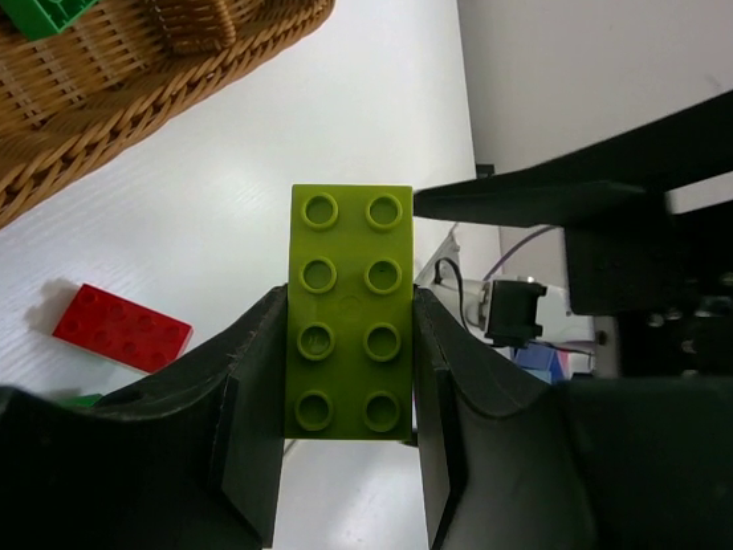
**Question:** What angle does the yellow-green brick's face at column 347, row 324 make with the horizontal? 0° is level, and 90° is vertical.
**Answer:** 59 deg.

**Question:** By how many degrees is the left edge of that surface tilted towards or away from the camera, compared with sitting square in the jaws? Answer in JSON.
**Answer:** {"direction": "towards", "degrees": 3}

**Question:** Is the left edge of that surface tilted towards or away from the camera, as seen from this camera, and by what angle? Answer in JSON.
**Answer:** {"direction": "none", "degrees": 0}

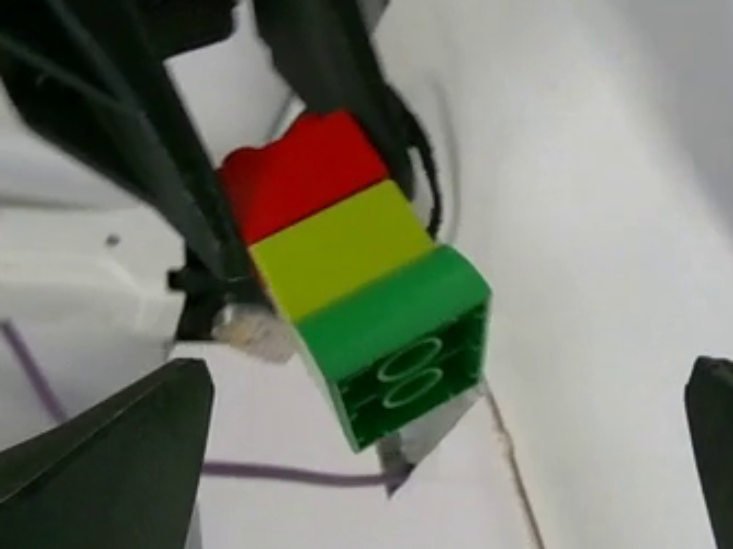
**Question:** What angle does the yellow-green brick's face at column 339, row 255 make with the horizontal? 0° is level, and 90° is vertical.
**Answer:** 58 deg.

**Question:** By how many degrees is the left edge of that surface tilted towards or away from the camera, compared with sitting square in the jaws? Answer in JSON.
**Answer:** {"direction": "none", "degrees": 0}

